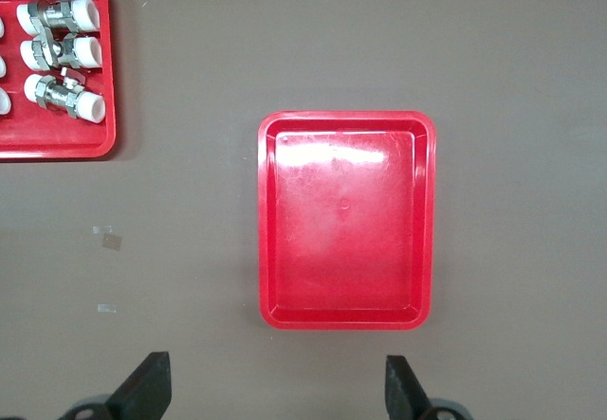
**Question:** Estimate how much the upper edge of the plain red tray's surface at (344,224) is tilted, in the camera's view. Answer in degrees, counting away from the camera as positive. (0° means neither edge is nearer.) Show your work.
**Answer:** Normal (right, down, forward): [-0.03, 0.04, -1.00]
Result: -5

